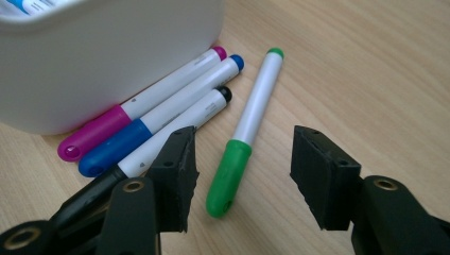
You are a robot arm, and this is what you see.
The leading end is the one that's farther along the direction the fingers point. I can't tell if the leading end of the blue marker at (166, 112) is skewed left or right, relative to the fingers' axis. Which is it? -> right
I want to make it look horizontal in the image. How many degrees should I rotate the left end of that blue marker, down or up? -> turn it up by 36°
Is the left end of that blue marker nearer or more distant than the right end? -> nearer
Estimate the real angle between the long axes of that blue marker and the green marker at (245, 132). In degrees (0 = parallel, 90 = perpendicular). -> 26°
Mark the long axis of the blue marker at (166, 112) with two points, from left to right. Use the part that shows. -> (81, 173) and (241, 58)
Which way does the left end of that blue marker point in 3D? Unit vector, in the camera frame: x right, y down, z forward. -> [-0.74, 0.60, -0.31]
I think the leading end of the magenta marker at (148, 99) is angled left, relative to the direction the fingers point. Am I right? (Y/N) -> N
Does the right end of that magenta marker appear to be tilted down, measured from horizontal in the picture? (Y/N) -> N
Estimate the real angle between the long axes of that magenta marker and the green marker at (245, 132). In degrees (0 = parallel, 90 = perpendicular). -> 27°
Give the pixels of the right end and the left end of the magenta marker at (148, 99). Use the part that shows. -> (224, 50) and (59, 156)
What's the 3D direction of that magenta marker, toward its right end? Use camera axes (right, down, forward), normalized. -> [0.75, -0.58, 0.30]
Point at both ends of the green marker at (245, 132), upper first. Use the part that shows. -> (278, 48) and (213, 216)
